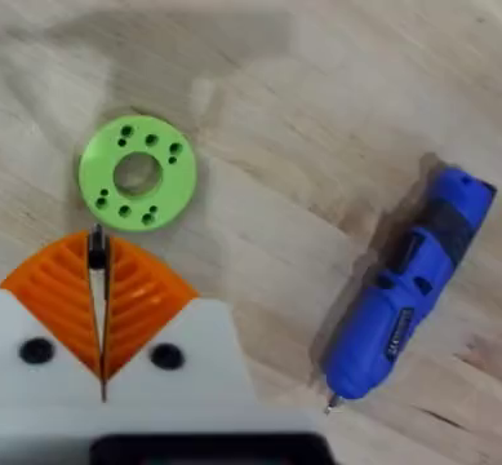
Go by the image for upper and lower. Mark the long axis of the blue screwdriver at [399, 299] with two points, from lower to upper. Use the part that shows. [325, 412] and [480, 175]
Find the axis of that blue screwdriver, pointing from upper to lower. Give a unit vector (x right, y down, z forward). (-0.46, 0.88, 0.10)
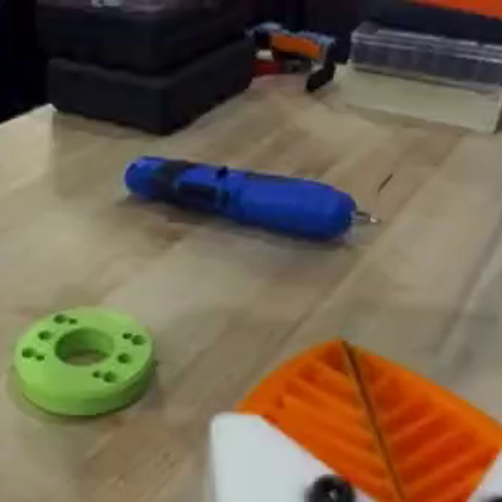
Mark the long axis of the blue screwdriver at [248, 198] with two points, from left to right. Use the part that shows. [126, 171] and [372, 225]
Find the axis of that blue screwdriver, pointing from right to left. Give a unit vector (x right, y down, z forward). (-0.92, -0.24, 0.30)
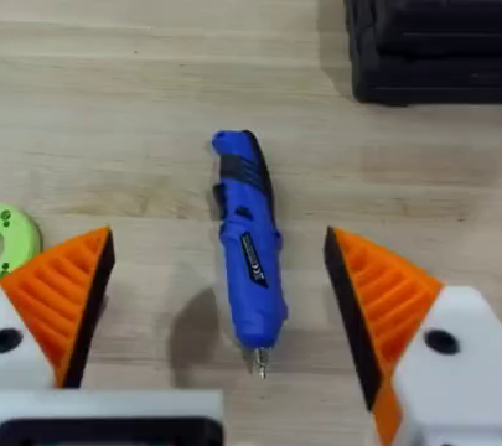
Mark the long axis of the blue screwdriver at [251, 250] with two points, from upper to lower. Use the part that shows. [239, 128] and [263, 377]
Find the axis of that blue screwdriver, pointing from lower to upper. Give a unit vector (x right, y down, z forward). (-0.09, -0.94, 0.33)
